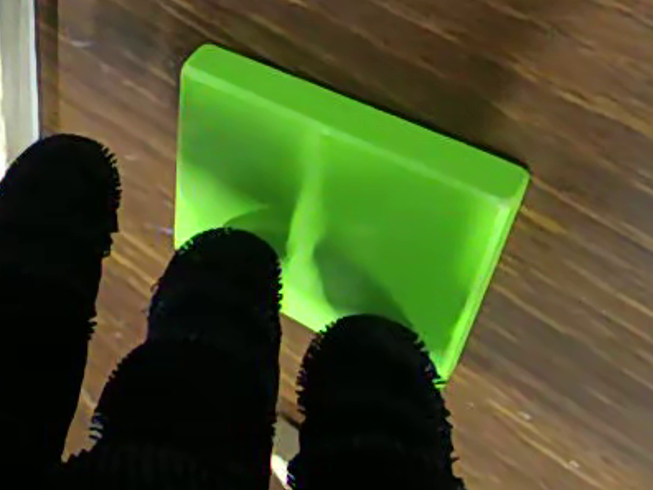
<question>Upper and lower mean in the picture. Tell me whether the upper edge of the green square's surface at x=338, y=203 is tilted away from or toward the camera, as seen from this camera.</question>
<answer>Toward.</answer>
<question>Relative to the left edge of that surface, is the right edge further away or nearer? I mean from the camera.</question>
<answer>Nearer.</answer>
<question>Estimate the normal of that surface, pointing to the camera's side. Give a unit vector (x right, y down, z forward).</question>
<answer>[-0.45, 0.66, -0.61]</answer>
